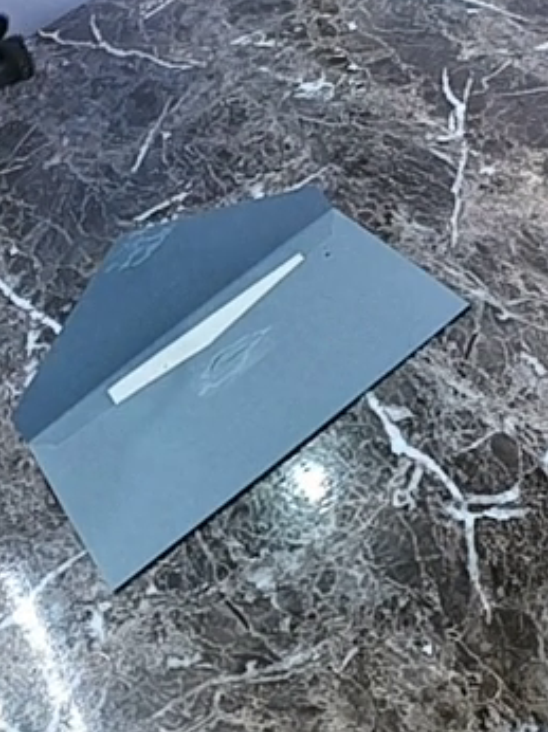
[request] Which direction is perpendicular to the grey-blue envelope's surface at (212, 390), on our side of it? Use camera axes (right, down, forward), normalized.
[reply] (-0.27, -0.56, -0.78)
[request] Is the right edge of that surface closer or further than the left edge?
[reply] closer
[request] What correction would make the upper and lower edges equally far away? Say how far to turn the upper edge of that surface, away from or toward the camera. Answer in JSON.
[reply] {"turn": "toward", "degrees": 35}
